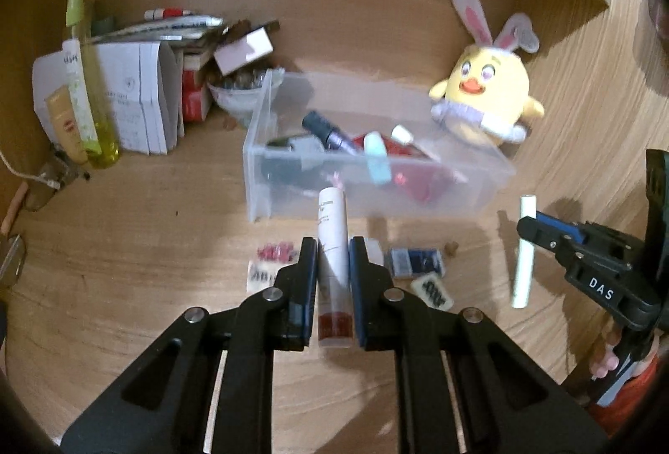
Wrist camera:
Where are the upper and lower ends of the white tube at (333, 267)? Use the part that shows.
(331, 187) and (335, 346)
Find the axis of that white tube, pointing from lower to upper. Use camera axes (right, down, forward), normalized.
x=-0.02, y=-0.85, z=0.53
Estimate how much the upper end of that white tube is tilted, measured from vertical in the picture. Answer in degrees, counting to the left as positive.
1
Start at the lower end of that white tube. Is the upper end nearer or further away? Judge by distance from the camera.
Further away.
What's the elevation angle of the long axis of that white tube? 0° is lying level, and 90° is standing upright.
6 deg.
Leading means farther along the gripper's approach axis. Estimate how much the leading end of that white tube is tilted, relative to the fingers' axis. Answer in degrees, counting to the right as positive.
-1
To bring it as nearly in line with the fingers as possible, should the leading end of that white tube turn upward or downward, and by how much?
Turn it 33 deg downward.
